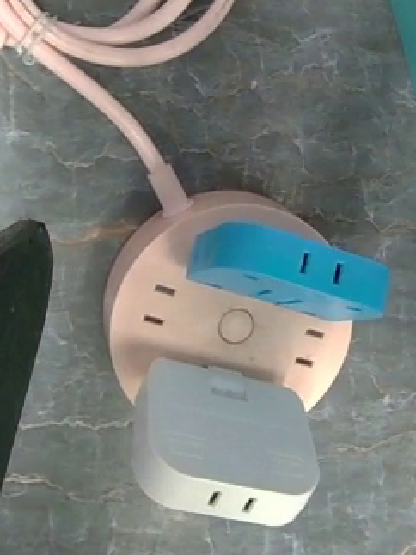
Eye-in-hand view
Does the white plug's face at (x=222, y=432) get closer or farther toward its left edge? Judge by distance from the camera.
closer
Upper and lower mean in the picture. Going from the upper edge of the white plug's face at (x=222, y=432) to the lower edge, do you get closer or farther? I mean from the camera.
closer
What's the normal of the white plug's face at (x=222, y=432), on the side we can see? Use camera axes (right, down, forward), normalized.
x=0.37, y=-0.76, z=-0.53
